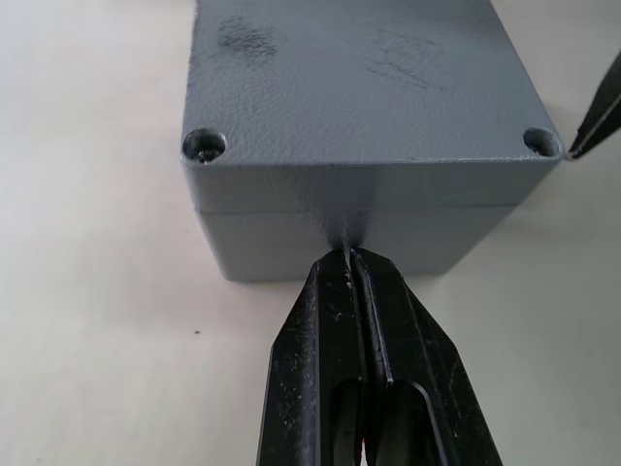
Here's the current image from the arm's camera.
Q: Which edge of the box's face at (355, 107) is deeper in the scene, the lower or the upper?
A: upper
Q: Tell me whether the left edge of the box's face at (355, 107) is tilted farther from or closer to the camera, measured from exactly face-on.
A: closer
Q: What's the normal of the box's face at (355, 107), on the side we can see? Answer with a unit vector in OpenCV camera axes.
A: [0.08, -0.48, -0.88]
